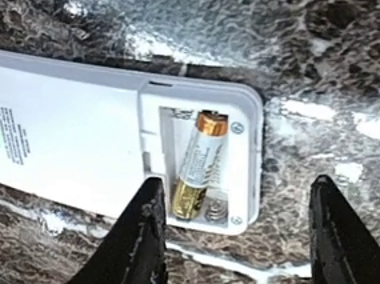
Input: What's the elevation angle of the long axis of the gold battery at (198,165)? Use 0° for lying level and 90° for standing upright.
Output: 0 degrees
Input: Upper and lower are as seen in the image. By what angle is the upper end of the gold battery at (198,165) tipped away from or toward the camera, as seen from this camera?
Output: 38 degrees toward
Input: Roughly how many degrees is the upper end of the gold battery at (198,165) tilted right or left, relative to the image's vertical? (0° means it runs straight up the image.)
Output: 19 degrees right
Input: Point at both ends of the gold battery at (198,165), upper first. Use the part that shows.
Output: (215,113) and (180,218)
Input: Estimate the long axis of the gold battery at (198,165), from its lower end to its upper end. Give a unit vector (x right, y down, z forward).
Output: [0.24, -0.78, -0.57]
